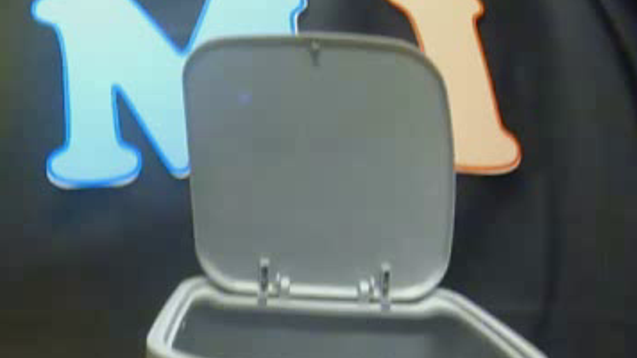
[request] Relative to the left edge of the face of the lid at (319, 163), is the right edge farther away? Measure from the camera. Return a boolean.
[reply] true
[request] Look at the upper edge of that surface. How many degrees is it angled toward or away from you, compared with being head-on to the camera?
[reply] 3 degrees toward
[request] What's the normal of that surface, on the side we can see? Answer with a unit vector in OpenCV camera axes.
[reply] (0.17, 0.08, -0.98)
